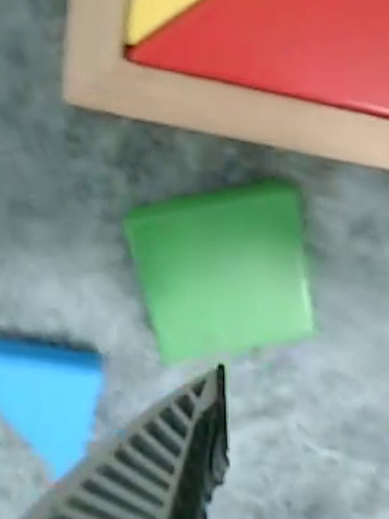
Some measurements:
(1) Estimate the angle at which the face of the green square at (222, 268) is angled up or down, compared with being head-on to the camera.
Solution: 24 degrees down
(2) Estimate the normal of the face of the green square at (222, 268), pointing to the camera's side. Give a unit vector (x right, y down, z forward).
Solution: x=0.02, y=0.39, z=-0.92
